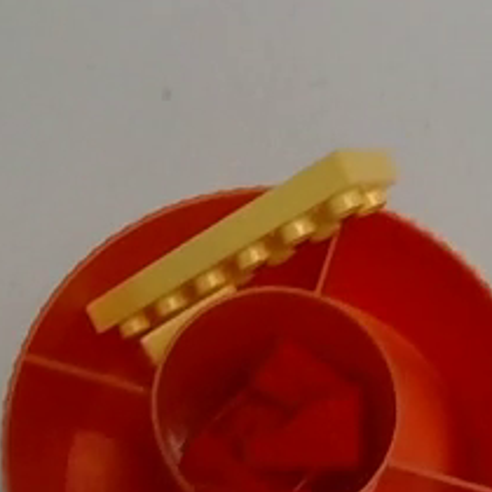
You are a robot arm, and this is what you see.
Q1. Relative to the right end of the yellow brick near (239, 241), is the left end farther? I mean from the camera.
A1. yes

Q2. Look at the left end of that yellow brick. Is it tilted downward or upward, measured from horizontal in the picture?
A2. down

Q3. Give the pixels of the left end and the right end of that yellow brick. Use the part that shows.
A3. (90, 318) and (391, 163)

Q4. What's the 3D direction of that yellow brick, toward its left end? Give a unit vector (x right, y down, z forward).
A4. [-0.80, 0.40, 0.44]

